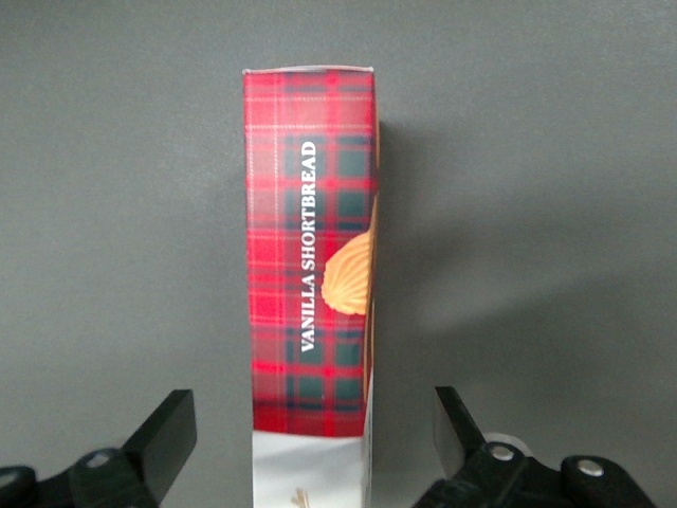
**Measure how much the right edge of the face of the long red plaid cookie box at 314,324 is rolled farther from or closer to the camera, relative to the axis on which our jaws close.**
closer to the camera by 2 deg

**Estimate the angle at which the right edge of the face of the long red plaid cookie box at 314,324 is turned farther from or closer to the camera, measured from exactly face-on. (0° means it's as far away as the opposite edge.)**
closer to the camera by 6 deg

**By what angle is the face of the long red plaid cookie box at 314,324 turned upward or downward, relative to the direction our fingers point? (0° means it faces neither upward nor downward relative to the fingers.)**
upward by 1 deg

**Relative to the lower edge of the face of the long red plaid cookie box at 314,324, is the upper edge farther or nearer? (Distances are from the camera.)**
nearer

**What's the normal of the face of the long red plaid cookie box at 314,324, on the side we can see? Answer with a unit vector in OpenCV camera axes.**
(-0.04, 0.14, -0.99)

